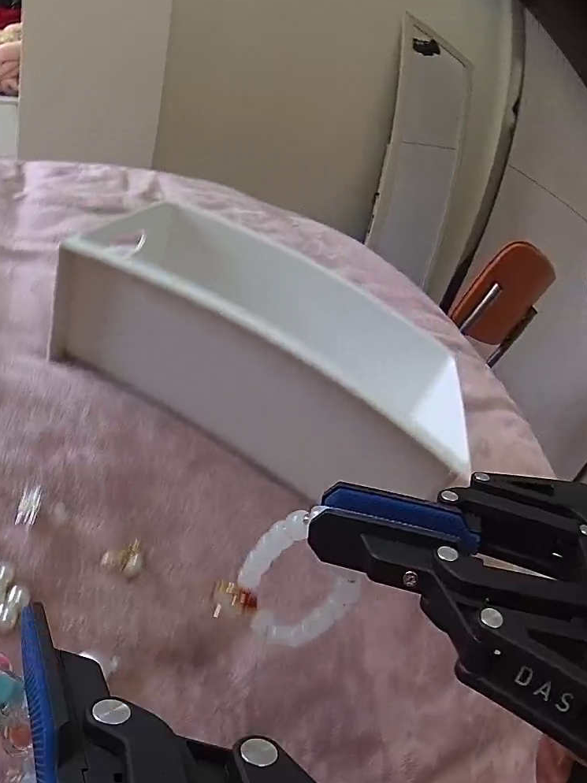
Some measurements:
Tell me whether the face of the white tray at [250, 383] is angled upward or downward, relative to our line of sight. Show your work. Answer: Normal (right, down, forward): x=-0.27, y=0.55, z=-0.79
Result: Down.
